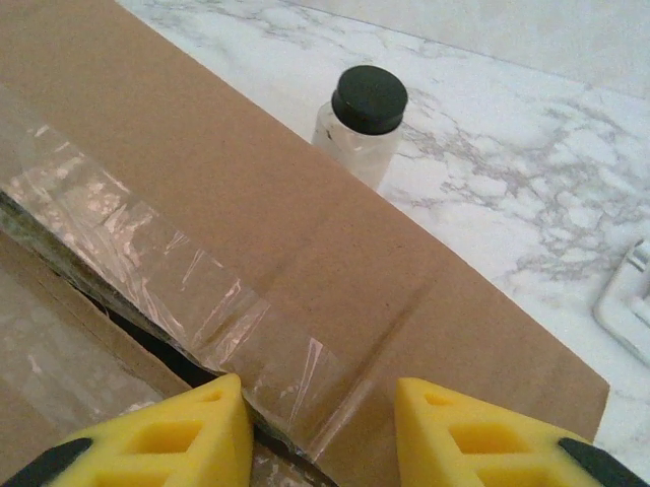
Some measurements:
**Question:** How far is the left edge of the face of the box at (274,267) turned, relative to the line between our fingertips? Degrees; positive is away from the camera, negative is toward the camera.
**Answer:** -14

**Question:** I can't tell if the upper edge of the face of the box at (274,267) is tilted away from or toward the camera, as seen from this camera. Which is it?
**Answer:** away from the camera

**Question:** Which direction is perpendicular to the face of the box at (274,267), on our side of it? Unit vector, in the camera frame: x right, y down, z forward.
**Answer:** x=0.23, y=-0.43, z=-0.87

